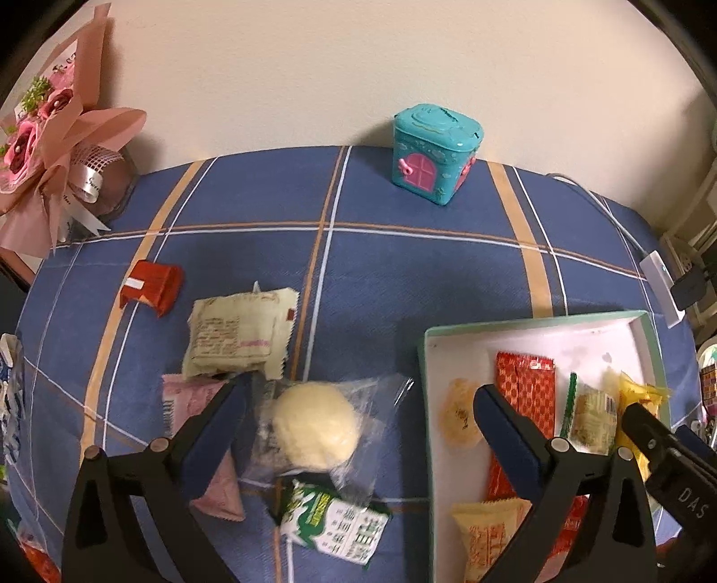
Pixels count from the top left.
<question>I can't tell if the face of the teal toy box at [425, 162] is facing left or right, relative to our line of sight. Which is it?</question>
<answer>Left</answer>
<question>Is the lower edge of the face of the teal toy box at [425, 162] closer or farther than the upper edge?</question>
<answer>Farther</answer>
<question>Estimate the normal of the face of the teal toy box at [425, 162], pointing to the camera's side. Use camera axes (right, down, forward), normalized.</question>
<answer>x=-0.56, y=0.75, z=-0.34</answer>
